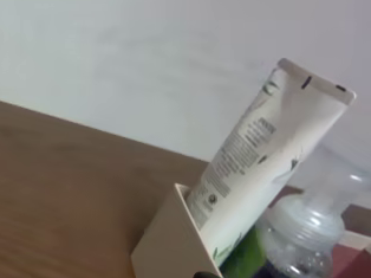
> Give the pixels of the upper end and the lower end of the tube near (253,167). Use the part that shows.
(319,69) and (195,252)
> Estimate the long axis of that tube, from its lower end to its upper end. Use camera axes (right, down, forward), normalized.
x=0.46, y=-0.88, z=-0.13
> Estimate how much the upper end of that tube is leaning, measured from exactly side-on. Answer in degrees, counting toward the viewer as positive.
8
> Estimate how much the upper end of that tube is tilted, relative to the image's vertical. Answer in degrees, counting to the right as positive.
34
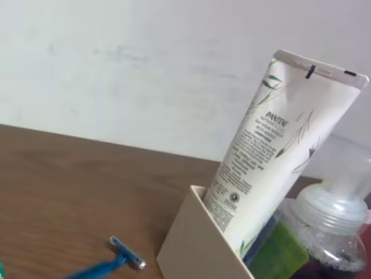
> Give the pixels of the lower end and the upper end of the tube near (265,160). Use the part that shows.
(215,243) and (325,60)
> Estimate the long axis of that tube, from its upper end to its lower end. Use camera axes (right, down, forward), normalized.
x=-0.39, y=0.91, z=0.16
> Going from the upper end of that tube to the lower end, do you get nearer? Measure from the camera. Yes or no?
No.
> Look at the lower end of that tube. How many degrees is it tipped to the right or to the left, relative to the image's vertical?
31° left.
